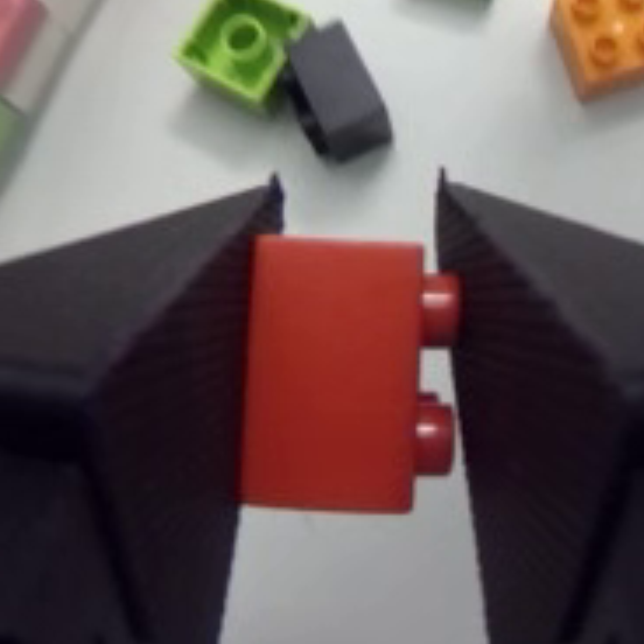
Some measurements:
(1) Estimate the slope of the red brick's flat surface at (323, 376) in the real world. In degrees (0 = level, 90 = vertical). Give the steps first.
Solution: Normal (right, down, forward): (-0.10, 0.00, -1.00)
Up: (-0.15, -0.06, -0.99)
Result: 4 degrees
